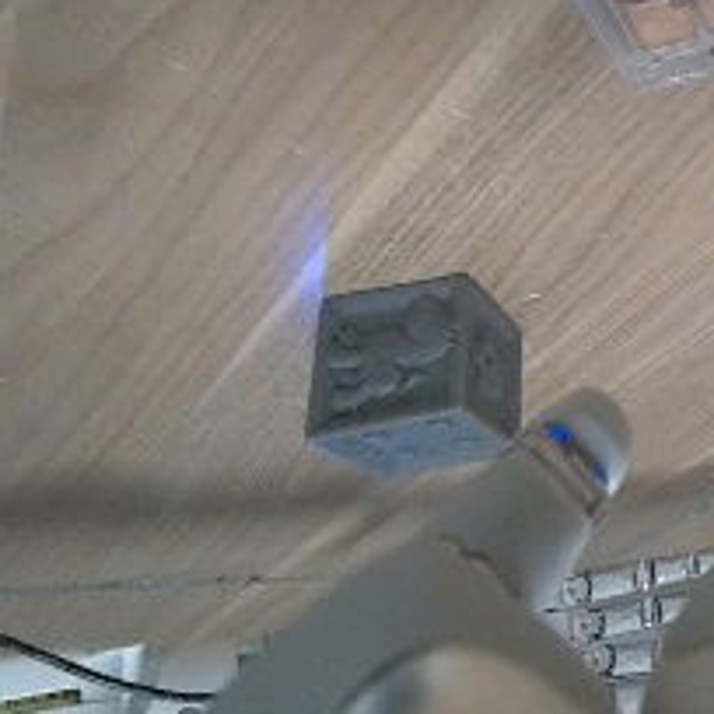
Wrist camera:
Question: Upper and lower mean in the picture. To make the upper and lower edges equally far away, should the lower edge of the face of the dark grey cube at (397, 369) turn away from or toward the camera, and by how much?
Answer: turn it 25 degrees away from the camera

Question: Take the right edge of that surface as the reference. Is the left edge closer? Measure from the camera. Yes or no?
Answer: no

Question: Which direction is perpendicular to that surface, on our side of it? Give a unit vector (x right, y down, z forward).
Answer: x=-0.47, y=-0.39, z=-0.79

